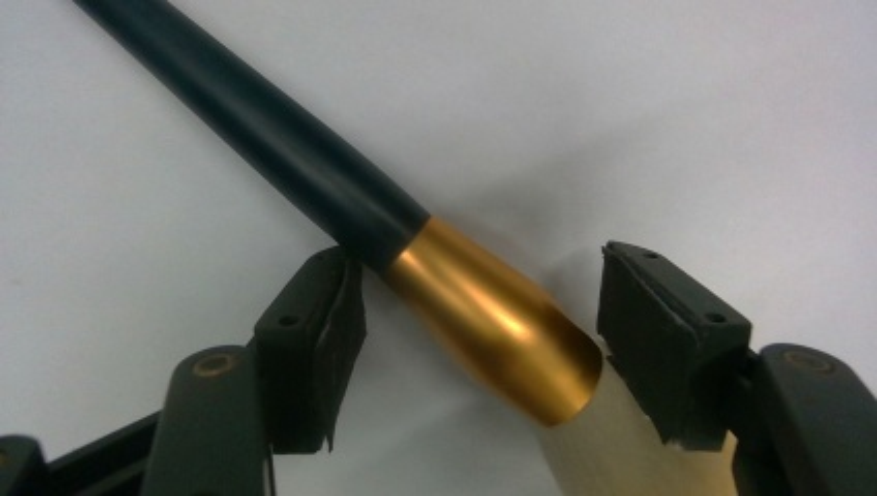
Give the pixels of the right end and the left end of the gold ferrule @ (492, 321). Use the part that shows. (584, 405) and (407, 243)
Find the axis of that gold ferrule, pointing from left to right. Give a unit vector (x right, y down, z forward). (0.74, 0.68, -0.03)
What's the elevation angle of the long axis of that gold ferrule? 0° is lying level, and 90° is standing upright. 15°.
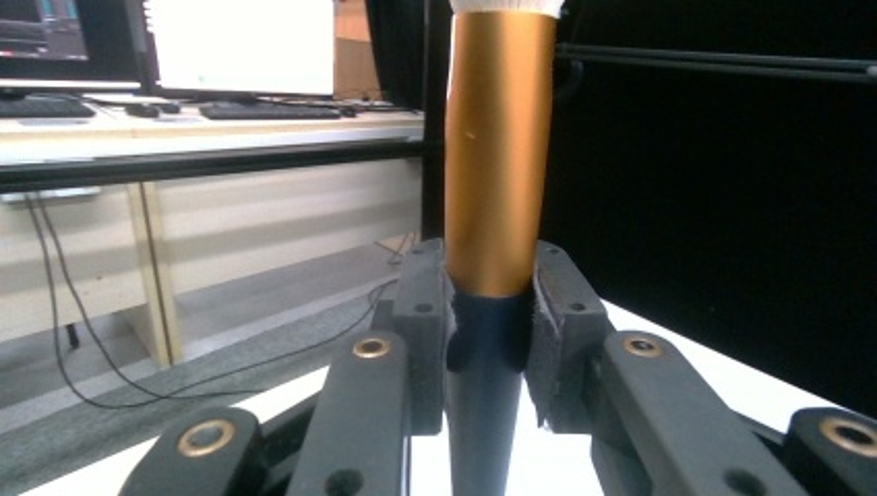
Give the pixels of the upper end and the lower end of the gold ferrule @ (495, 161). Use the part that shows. (507, 11) and (484, 296)
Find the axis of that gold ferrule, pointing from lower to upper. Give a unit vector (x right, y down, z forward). (0.05, -0.96, -0.28)
